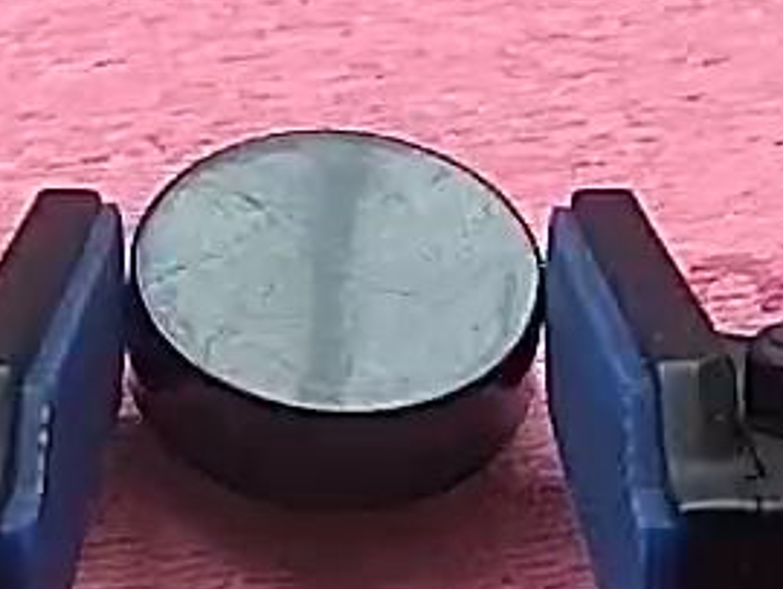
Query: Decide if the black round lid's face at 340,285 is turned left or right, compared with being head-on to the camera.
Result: Right.
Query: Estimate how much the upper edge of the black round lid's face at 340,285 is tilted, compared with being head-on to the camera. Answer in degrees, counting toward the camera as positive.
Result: -33
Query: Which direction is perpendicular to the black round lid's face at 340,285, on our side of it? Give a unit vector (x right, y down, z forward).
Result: [0.15, -0.54, -0.83]
